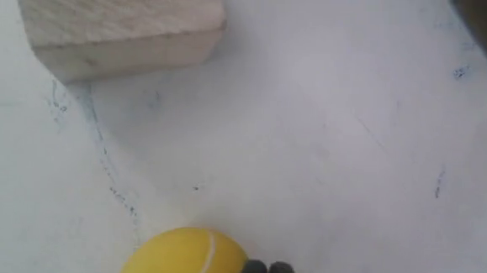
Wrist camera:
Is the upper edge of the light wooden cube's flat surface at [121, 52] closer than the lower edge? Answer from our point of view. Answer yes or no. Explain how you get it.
Normal (right, down, forward): (0.19, 0.98, 0.00)
Result: yes
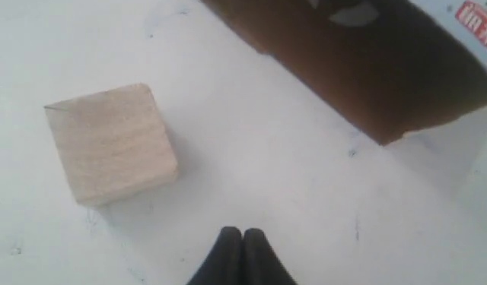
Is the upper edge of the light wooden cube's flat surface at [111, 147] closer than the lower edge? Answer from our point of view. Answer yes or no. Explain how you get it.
Normal (right, down, forward): (0.22, -0.20, -0.96)
Result: no
